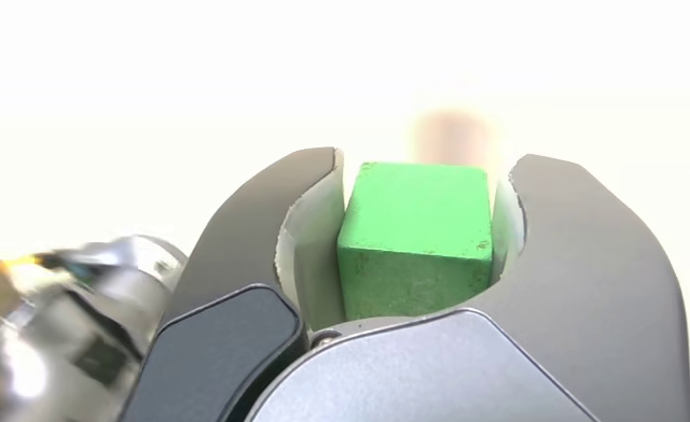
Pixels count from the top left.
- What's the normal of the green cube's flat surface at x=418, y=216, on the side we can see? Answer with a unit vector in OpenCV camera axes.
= x=-0.07, y=-0.68, z=-0.72
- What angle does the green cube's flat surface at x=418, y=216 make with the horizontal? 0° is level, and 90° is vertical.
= 74 degrees
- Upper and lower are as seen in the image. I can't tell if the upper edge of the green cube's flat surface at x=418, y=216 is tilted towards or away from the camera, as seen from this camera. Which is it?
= away
